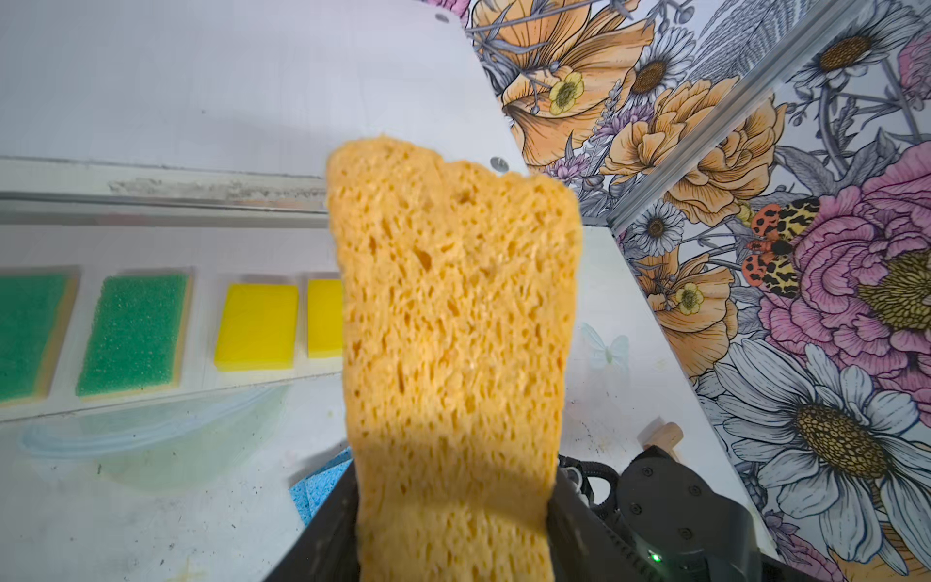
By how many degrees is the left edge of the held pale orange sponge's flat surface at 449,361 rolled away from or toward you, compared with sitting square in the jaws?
8° toward
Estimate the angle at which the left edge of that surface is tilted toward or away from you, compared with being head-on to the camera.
8° toward
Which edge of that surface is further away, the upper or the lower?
Lower
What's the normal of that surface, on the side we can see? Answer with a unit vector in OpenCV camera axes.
(0.18, 0.09, -0.98)
